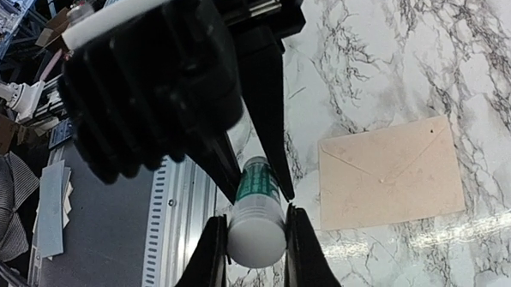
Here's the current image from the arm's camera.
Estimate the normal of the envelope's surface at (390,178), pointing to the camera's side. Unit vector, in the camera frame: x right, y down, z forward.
(-0.44, -0.32, -0.84)
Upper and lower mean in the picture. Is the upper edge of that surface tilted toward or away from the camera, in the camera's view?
Away
